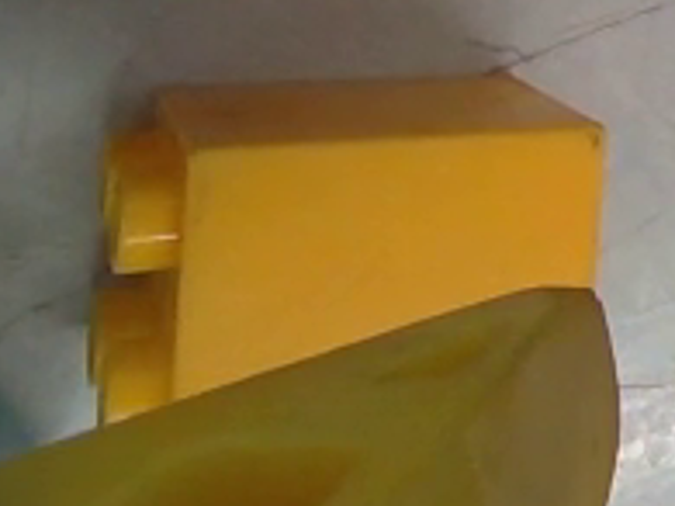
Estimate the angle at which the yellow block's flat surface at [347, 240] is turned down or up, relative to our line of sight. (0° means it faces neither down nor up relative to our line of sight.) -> 15° down
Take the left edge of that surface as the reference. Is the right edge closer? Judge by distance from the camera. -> No
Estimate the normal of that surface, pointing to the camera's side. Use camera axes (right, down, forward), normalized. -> [0.20, 0.27, -0.94]
